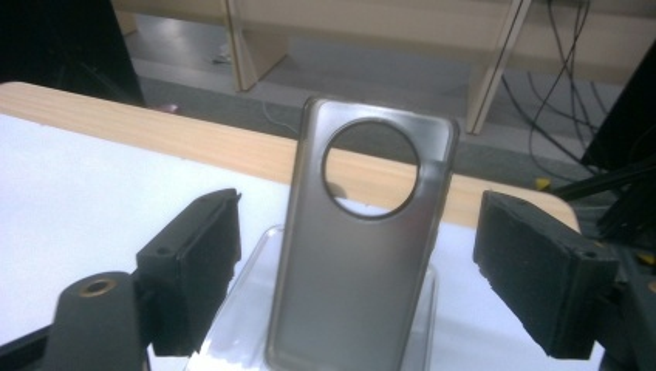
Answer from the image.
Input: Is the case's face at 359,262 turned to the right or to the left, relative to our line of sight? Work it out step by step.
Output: Normal (right, down, forward): [-0.23, 0.17, -0.96]
Result: To the left
